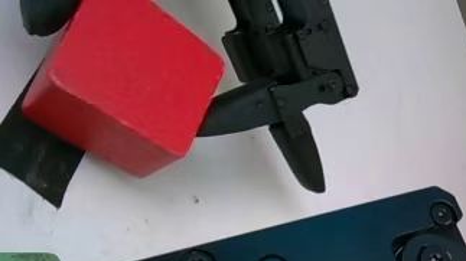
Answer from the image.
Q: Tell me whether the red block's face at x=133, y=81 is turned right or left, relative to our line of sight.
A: right
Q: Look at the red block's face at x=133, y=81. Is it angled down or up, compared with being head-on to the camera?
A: up
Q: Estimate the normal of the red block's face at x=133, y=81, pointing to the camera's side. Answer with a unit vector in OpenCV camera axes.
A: x=0.58, y=-0.23, z=-0.78
